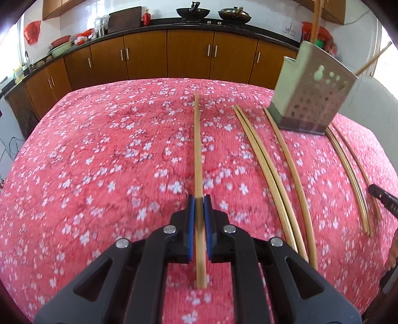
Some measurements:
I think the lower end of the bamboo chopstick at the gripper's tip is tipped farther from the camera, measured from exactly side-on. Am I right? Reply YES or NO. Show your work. Ends: lower <201, 288>; upper <196, 91>
Axis, upper to lower (right, down, forward): (0.02, 0.77, -0.63)
Result: NO
